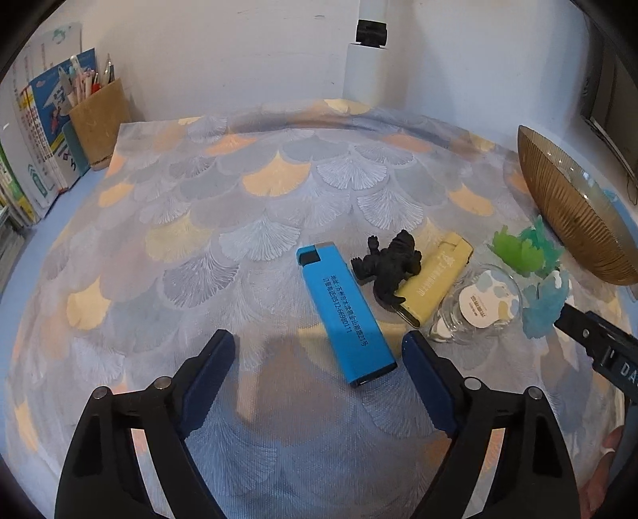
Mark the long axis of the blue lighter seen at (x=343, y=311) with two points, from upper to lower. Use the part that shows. (x=312, y=242) and (x=373, y=380)
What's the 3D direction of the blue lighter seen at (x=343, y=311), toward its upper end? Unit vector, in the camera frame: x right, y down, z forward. [-0.35, -0.78, 0.52]
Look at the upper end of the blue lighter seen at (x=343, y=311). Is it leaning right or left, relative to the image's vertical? Left
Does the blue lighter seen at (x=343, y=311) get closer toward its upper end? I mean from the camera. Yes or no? No
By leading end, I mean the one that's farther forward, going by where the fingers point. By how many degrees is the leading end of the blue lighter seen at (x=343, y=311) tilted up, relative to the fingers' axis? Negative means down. 42
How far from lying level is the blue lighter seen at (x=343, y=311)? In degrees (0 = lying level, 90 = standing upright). 2 degrees
